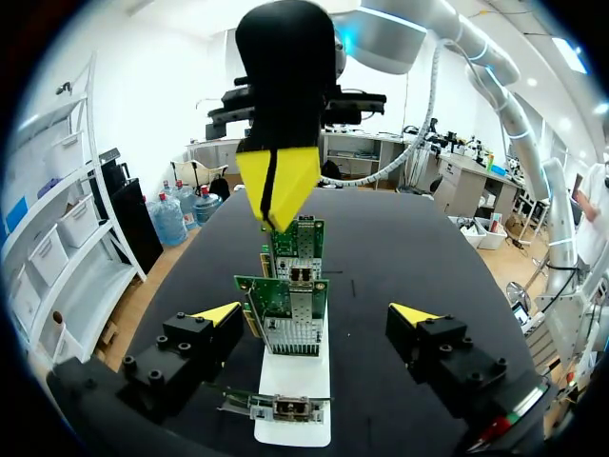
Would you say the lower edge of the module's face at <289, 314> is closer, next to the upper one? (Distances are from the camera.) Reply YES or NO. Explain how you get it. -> Normal (right, down, forward): [-0.06, 0.53, -0.85]
Result: NO
